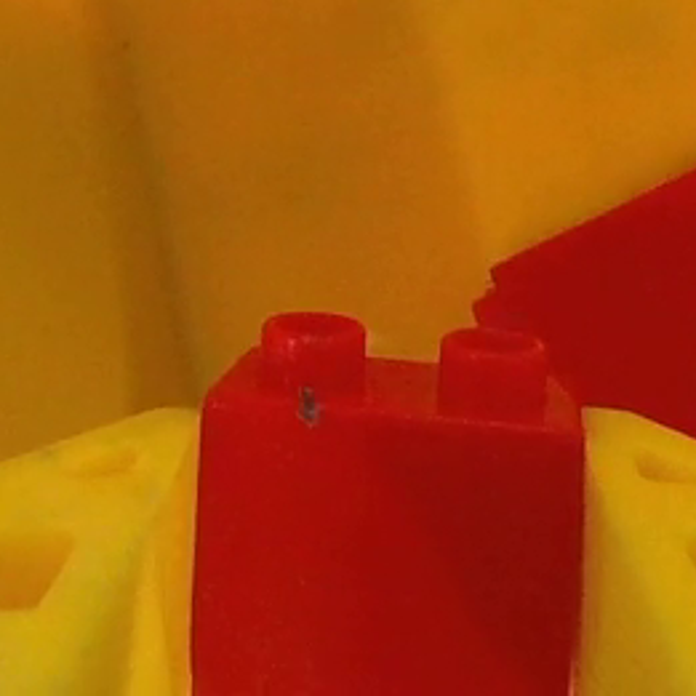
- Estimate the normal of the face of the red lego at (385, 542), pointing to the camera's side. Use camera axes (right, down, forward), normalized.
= (-0.11, 0.28, -0.96)
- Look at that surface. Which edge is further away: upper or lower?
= The lower edge
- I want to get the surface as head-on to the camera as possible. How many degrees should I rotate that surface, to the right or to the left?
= Turn it to the right by 5 deg
